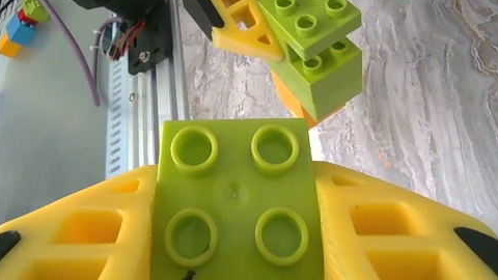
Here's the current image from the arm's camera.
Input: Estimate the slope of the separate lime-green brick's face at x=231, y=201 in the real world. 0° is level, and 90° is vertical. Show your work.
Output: Normal (right, down, forward): x=-0.02, y=-0.36, z=-0.93
Up: x=-0.60, y=-0.21, z=-0.77
Result: 36 degrees
